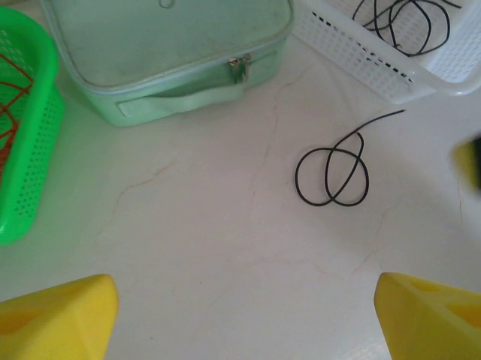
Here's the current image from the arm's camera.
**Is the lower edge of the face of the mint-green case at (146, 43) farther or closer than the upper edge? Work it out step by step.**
Normal (right, down, forward): x=0.08, y=-0.26, z=-0.96
Result: closer

